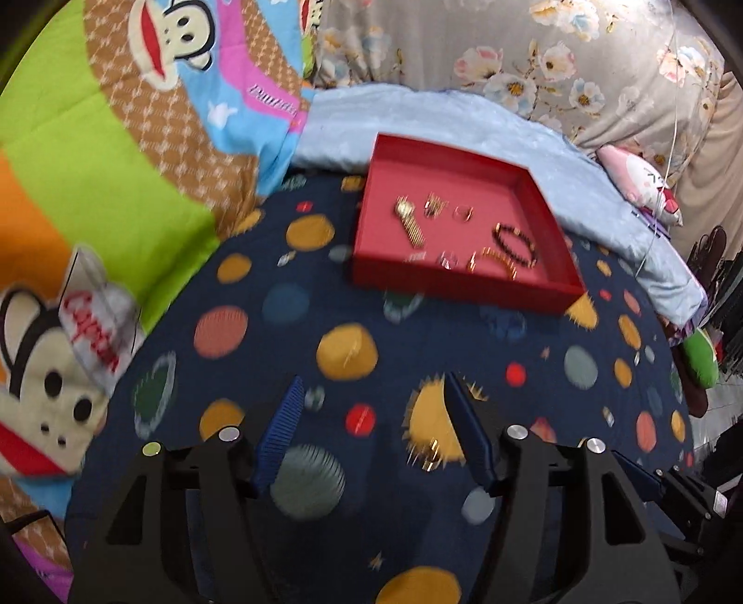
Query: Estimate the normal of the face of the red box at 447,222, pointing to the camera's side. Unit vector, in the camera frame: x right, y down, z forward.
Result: x=0.10, y=-0.52, z=-0.85
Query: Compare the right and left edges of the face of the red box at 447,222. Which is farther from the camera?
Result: Right.
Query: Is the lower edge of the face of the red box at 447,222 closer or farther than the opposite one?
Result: Closer.
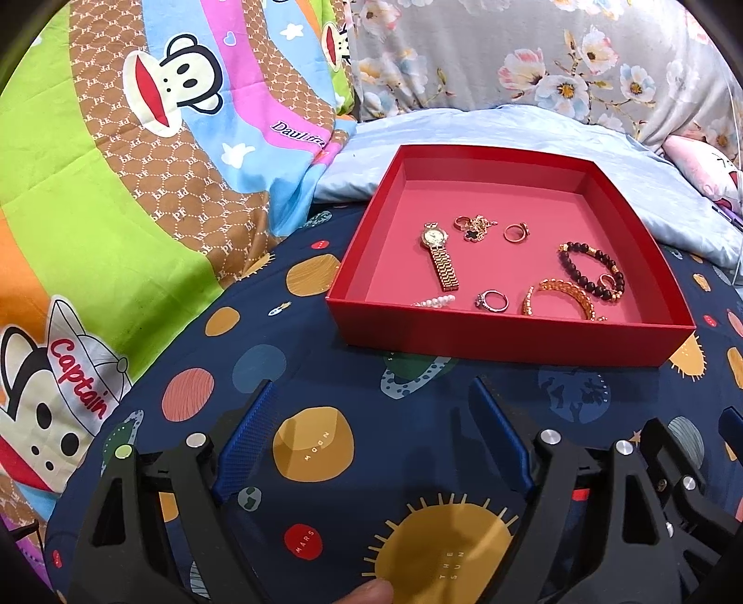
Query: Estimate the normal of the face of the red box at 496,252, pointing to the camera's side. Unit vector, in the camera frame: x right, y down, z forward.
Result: x=-0.17, y=-0.64, z=-0.75
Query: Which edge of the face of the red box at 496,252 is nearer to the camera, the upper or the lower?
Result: Lower.
